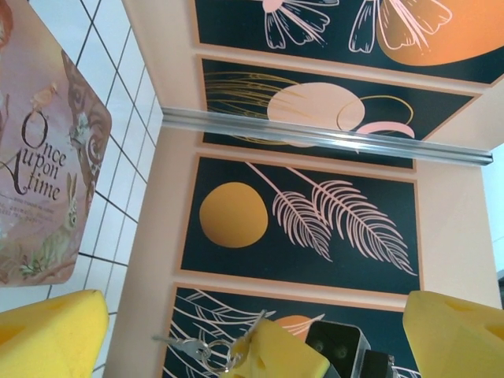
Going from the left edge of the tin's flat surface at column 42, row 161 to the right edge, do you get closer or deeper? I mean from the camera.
deeper
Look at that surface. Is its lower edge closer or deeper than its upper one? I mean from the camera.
deeper
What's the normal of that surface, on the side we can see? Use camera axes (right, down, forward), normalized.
x=0.99, y=0.13, z=0.03
